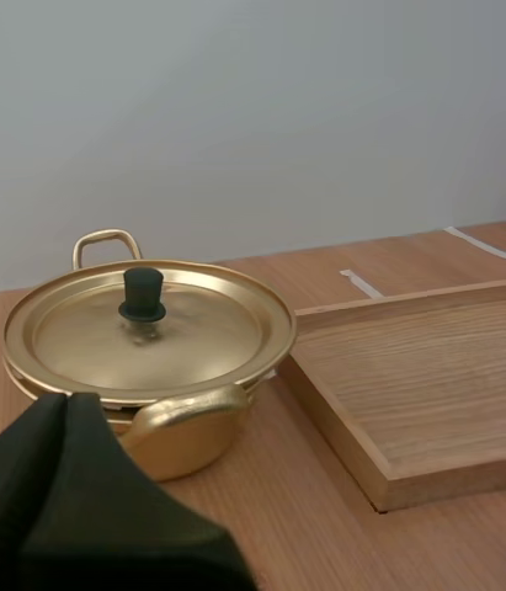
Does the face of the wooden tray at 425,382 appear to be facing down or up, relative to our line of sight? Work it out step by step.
Normal (right, down, forward): (0.06, -0.86, -0.50)
Result: Up.
